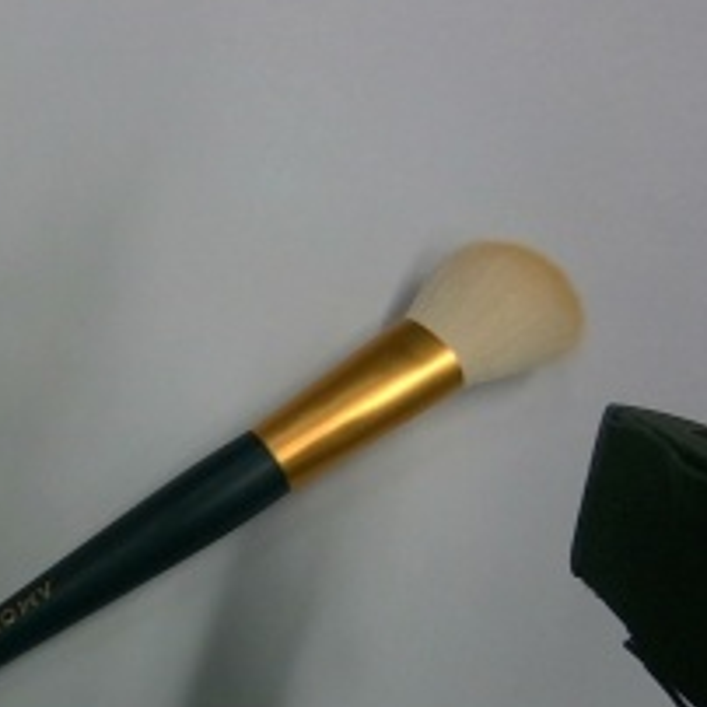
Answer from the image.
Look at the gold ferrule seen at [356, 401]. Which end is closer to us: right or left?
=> left
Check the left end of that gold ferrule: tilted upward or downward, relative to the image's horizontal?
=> down
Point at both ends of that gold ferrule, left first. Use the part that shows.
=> [274, 460] and [443, 340]
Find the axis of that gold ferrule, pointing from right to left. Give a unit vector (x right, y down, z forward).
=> [-0.78, 0.55, -0.30]
